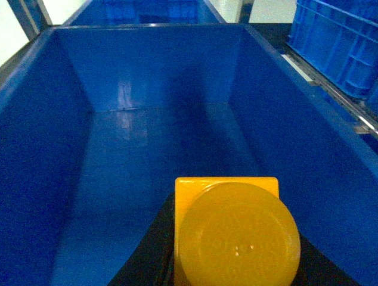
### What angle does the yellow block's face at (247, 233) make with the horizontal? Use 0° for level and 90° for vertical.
20°

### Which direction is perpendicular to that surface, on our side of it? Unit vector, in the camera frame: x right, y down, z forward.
(-0.07, -0.43, -0.90)

